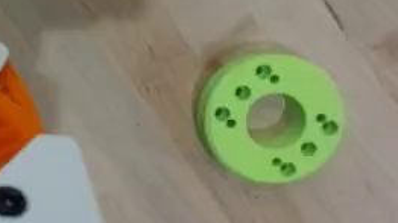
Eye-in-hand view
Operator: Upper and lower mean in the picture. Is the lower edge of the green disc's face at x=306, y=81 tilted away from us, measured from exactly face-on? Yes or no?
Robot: yes
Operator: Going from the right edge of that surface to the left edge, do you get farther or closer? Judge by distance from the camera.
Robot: closer
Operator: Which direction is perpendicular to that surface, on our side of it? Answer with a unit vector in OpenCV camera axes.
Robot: x=0.35, y=0.26, z=-0.90
